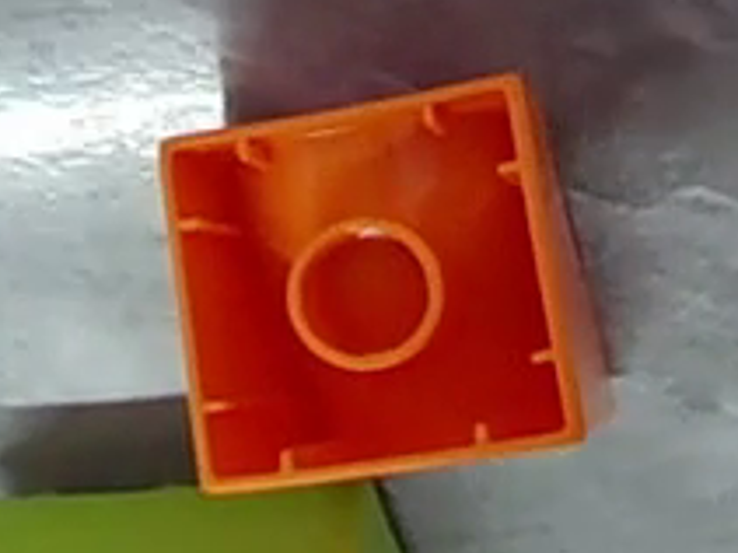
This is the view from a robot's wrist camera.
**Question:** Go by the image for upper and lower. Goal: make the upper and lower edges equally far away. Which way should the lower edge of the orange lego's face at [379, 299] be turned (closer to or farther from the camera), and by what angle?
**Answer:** Turn it 4 deg farther from the camera.

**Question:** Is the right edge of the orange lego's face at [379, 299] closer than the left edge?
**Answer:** Yep.

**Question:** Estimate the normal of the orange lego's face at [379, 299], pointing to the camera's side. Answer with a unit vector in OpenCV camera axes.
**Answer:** x=-0.24, y=-0.08, z=-0.97

